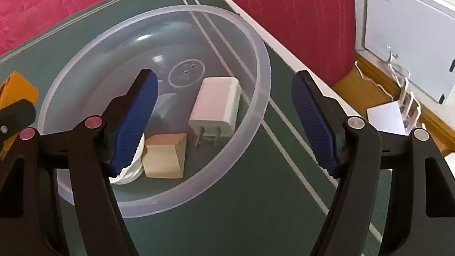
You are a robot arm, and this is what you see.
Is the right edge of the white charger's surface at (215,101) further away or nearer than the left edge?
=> Nearer
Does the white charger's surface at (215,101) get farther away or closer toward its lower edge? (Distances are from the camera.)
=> Closer
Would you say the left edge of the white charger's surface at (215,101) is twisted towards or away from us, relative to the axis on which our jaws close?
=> Away
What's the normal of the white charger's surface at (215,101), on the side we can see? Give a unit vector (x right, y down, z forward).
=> x=-0.17, y=-0.51, z=-0.85
